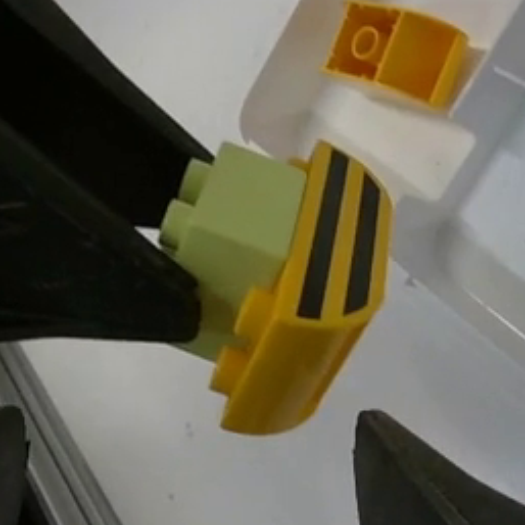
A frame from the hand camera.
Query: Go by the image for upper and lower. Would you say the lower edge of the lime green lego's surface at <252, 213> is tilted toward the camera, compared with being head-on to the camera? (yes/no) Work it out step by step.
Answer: Normal (right, down, forward): [0.27, -0.73, -0.62]
Result: Yes.
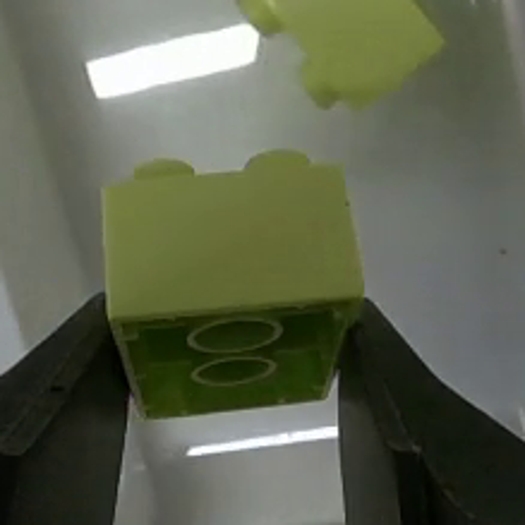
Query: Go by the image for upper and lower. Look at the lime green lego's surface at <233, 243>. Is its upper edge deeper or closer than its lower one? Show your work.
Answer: Normal (right, down, forward): [0.03, -0.38, -0.92]
Result: Deeper.
